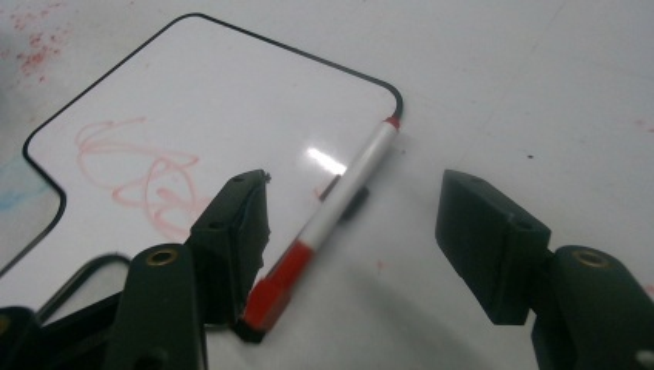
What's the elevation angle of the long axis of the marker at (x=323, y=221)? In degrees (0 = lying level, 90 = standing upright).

2°

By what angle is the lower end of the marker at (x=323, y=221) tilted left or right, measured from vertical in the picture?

left by 35°

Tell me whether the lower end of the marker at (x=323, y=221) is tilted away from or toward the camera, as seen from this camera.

toward

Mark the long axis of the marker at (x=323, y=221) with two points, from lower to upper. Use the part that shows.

(x=246, y=330) and (x=396, y=117)

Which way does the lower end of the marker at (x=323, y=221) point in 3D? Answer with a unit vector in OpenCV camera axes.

(-0.56, 0.77, -0.32)

